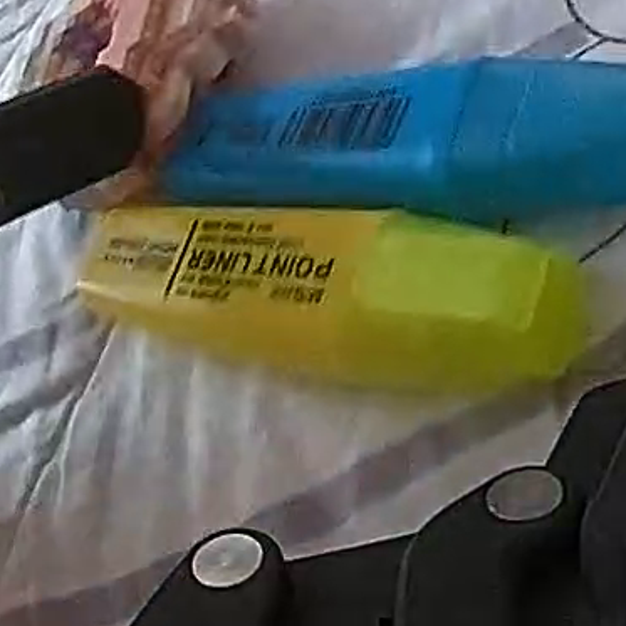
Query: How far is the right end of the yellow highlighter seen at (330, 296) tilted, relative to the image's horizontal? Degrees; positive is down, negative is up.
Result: 6
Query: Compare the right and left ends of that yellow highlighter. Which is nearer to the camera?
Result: The right end
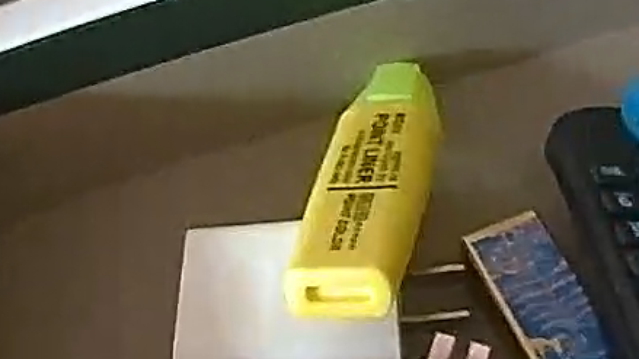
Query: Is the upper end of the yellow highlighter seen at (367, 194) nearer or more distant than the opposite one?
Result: More distant
